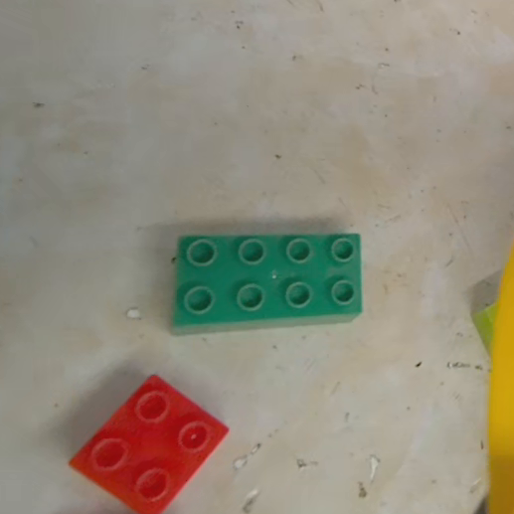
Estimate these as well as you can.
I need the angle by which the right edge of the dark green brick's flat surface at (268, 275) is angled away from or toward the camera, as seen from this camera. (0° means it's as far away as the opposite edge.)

5° away

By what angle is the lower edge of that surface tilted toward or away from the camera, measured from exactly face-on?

12° toward

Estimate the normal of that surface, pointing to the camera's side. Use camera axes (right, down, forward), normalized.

x=0.08, y=-0.24, z=-0.97

